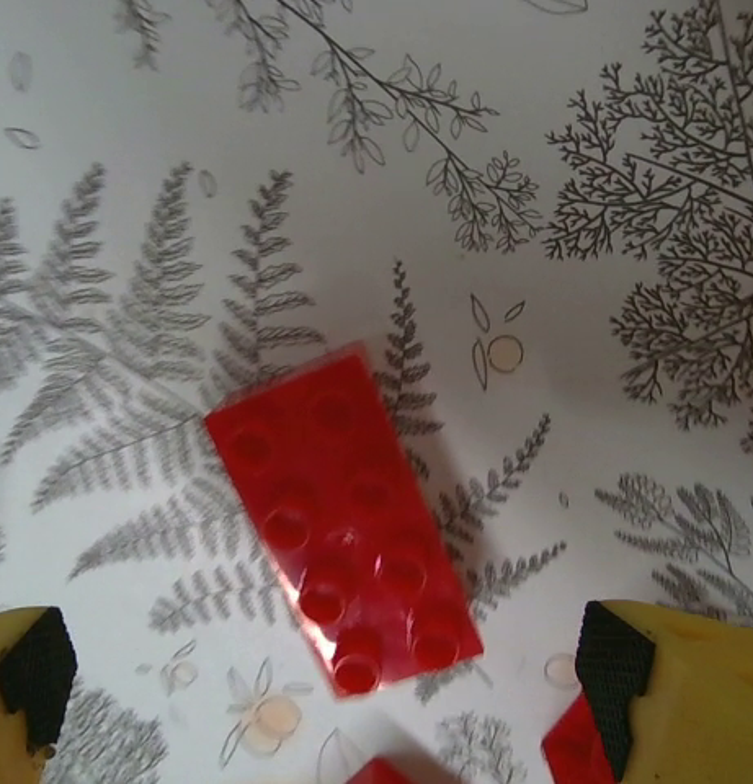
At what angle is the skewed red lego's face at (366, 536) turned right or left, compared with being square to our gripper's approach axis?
Left by 1 deg
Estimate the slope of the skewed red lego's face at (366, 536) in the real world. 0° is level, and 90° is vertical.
5 deg
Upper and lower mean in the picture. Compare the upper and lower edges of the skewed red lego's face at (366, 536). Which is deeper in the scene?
Lower
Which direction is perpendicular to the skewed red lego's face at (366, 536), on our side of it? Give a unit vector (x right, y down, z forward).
[0.07, 0.20, -0.98]
